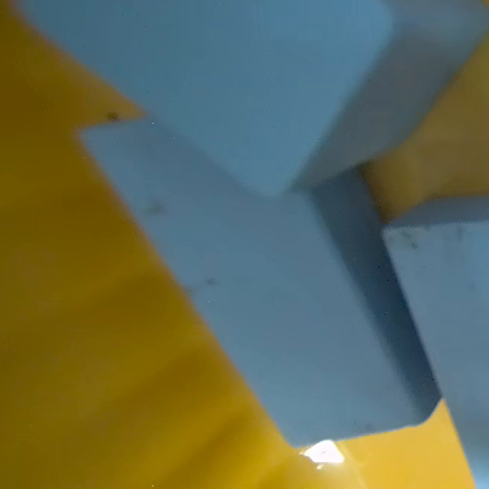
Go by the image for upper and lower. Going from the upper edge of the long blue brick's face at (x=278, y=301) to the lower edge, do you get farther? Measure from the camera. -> Yes.
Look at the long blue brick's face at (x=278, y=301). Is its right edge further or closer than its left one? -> Closer.
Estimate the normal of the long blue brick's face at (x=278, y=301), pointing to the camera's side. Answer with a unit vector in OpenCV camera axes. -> x=-0.57, y=0.43, z=-0.70
